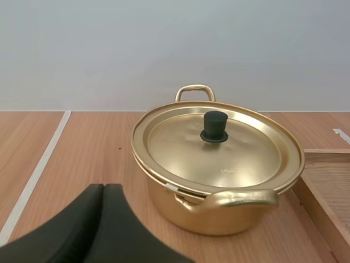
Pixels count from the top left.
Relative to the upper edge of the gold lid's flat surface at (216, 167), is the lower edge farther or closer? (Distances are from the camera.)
Closer.
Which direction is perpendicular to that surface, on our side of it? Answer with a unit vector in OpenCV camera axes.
[0.07, -0.85, -0.52]
